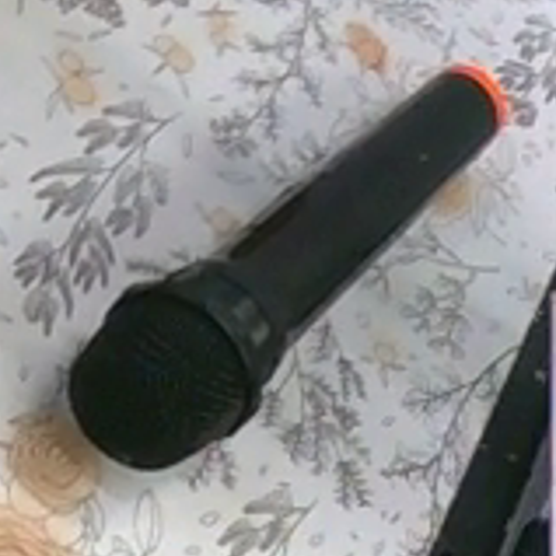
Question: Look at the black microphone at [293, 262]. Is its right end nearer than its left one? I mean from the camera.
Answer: no

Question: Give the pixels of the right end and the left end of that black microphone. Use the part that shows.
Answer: [490, 75] and [98, 448]

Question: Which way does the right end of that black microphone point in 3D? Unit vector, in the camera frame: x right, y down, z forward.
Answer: (0.46, -0.44, 0.77)

